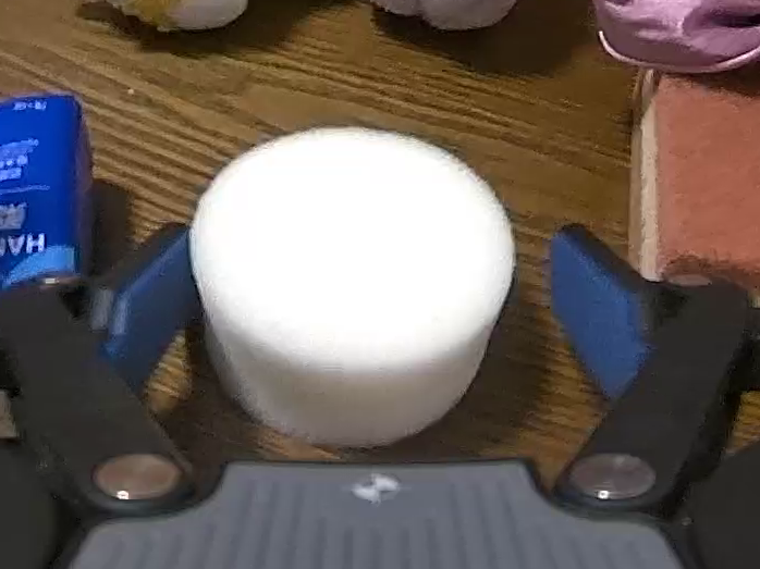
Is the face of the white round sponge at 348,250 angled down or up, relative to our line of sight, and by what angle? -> 34° up
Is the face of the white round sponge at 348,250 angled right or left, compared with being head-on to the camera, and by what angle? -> 2° right
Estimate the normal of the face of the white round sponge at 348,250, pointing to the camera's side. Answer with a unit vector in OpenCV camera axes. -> x=0.06, y=-0.53, z=-0.85
